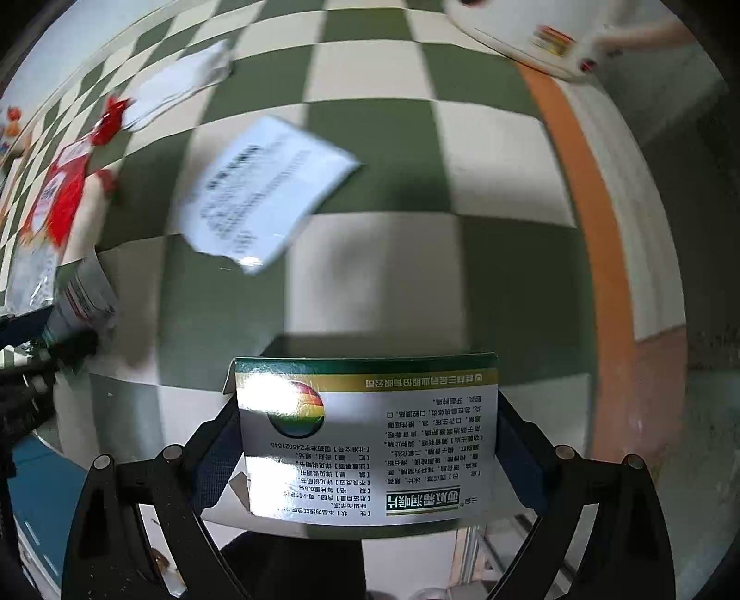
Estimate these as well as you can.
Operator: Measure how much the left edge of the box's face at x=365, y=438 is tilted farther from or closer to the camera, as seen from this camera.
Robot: farther from the camera by 2 degrees
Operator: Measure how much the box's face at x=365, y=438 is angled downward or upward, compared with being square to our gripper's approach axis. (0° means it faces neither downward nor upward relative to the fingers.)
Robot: upward by 22 degrees
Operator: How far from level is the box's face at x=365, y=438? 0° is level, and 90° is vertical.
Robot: 2 degrees
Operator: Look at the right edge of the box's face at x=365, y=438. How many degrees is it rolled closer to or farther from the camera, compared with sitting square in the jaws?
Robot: closer to the camera by 2 degrees
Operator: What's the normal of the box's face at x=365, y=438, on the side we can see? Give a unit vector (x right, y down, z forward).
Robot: (-0.02, -0.18, -0.98)
